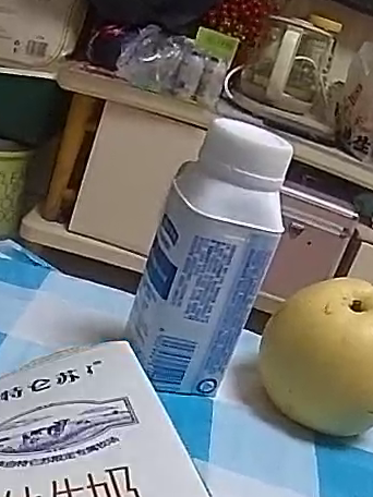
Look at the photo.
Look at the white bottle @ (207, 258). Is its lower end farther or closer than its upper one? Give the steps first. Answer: Ends: lower (159, 391); upper (255, 125)
Axis, upper to lower (right, down, forward): x=-0.30, y=0.90, z=0.30
Result: Farther
